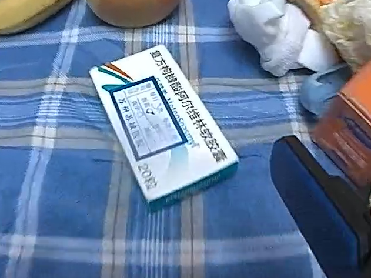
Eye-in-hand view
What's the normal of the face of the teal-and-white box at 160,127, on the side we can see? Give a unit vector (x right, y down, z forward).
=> (0.03, -0.48, -0.88)
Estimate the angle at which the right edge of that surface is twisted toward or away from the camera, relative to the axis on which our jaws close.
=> toward by 7°
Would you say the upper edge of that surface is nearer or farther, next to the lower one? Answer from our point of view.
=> farther
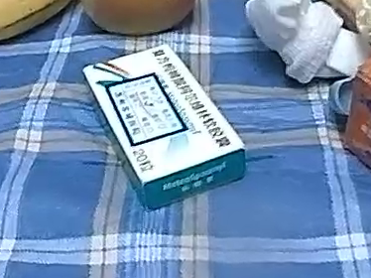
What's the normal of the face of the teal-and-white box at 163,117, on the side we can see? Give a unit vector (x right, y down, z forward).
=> (-0.05, -0.72, -0.69)
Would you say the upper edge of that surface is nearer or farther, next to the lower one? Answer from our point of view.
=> farther
